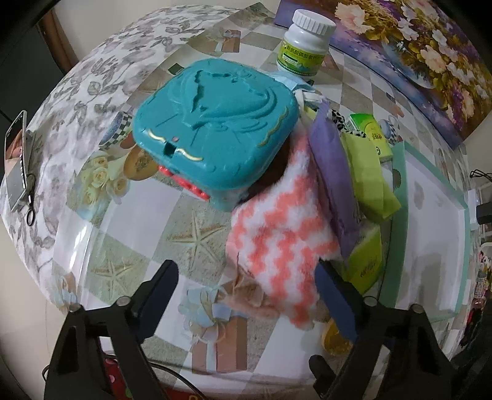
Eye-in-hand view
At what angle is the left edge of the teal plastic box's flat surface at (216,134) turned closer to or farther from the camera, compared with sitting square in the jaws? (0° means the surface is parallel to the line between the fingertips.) closer by 5°
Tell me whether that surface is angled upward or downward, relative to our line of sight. up
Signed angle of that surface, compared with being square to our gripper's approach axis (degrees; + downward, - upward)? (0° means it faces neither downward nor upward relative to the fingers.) -23
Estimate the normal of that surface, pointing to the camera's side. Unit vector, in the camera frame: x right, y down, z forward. x=0.10, y=-0.19, z=-0.98
